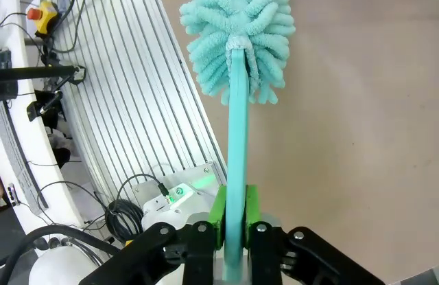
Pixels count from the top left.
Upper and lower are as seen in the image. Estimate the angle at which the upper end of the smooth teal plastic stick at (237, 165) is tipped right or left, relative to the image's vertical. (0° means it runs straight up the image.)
right by 2°

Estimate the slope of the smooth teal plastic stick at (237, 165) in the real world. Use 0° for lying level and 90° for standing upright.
19°

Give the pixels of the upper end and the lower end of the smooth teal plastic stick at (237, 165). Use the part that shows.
(240, 49) and (231, 281)

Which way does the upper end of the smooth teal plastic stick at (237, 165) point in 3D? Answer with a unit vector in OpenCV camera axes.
(0.04, -1.00, 0.06)

